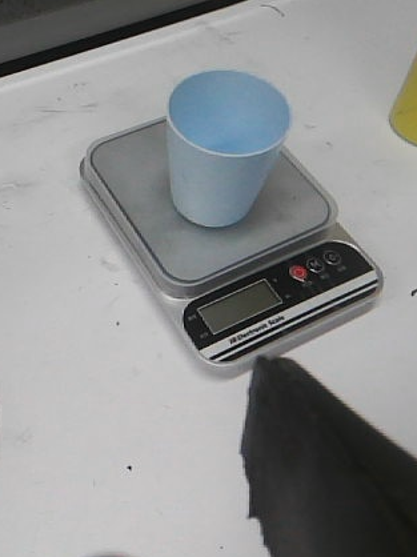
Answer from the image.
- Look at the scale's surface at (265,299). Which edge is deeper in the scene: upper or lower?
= Upper
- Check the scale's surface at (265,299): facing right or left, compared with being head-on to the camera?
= Right
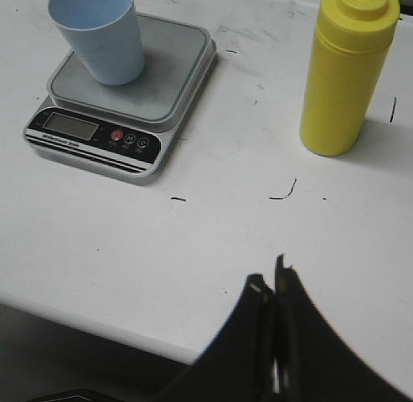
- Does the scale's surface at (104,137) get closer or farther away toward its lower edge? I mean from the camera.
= Closer
